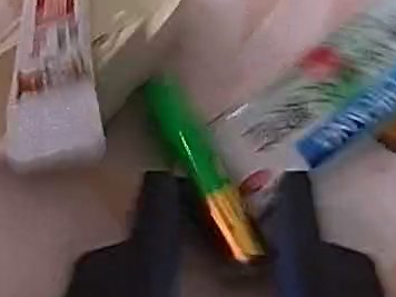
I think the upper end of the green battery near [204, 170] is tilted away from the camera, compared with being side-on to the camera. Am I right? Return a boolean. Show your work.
Ends: upper [153, 77]; lower [255, 263]
Axis, lower to upper (right, down, forward): (-0.43, -0.78, 0.45)
Result: true

